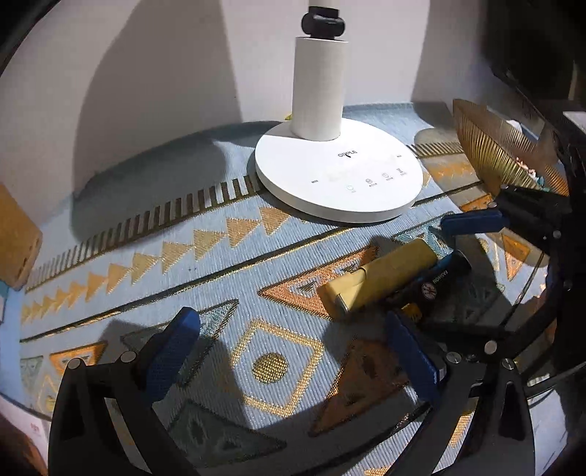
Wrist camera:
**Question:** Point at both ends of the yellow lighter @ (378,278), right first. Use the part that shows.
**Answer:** (431,245) and (323,307)

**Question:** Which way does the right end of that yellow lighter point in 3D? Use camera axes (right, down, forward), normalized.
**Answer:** [0.90, -0.36, 0.24]

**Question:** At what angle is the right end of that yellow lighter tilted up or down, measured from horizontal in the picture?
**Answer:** up by 30°

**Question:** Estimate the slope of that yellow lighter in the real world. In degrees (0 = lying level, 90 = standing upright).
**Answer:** 1°

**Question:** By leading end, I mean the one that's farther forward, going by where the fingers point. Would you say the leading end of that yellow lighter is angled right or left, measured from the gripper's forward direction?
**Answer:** right

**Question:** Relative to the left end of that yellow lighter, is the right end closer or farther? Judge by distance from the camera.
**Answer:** farther

